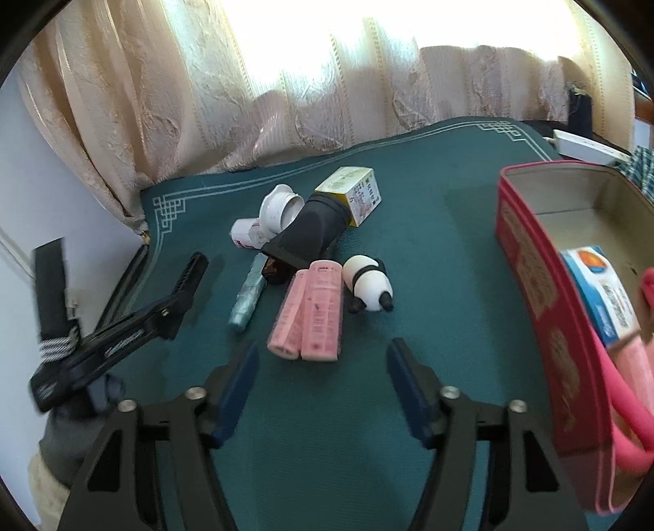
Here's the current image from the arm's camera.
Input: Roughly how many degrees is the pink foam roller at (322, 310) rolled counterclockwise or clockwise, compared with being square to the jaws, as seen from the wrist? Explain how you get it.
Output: Ends: upper (324, 260); lower (320, 361)
Axis, lower to upper (right, down, forward): x=0.03, y=-0.88, z=0.47
Fingers: x=-0.02, y=-0.21, z=0.98
Result: 3° CW
